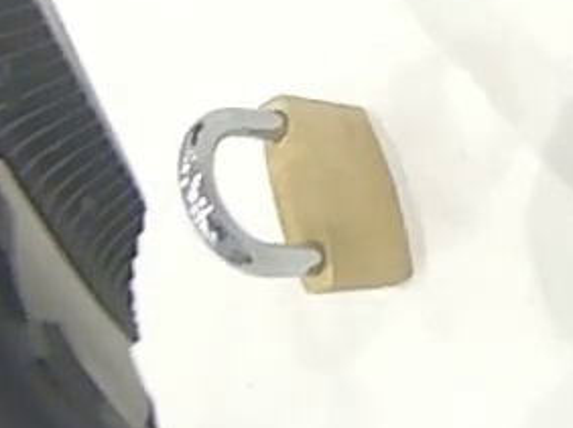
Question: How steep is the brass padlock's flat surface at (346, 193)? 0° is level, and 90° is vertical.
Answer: 86 deg

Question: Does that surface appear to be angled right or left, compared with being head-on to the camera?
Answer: right

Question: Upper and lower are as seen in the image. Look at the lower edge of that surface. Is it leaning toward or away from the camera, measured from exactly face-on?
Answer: toward the camera

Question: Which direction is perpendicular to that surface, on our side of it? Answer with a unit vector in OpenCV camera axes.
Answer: x=0.70, y=-0.34, z=-0.63

